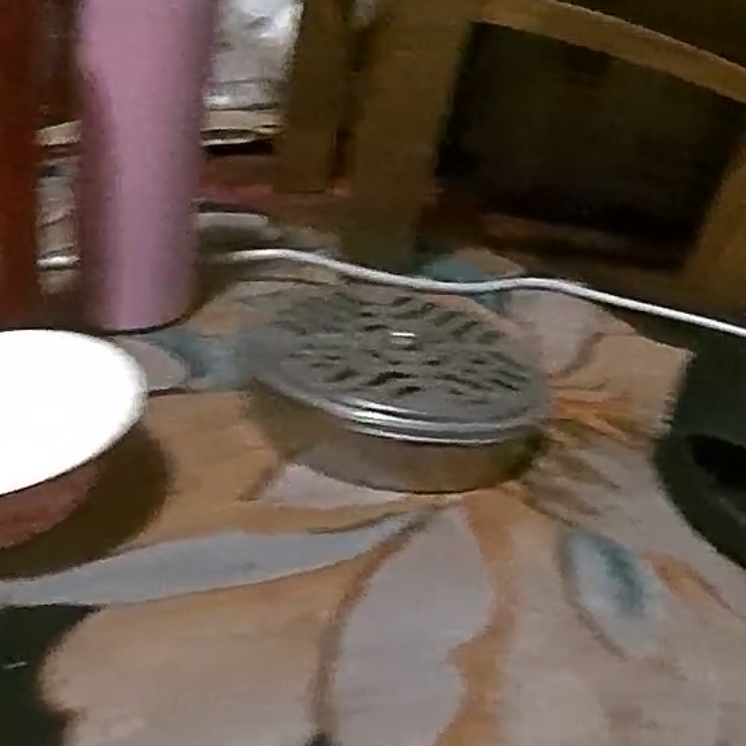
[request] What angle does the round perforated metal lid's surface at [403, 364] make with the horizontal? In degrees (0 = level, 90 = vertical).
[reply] 1 deg
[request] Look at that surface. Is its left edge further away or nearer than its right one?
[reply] nearer
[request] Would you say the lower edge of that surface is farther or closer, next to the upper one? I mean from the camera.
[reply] closer
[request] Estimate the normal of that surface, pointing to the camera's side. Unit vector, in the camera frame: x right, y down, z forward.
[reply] [0.18, -0.86, -0.48]
